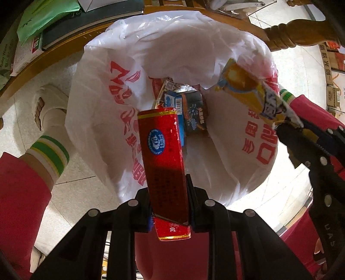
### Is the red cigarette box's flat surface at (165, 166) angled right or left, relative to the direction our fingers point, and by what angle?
Left by 4°

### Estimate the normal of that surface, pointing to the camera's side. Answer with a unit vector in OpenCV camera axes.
[-0.04, 0.00, -1.00]

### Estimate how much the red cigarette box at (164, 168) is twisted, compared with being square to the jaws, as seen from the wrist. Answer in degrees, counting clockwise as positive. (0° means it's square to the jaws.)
-7

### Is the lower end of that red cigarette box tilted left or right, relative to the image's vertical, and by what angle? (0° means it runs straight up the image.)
Right by 7°

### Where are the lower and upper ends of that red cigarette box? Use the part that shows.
(172, 226) and (158, 108)

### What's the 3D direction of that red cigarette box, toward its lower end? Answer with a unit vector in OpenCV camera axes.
[0.11, 0.99, 0.00]

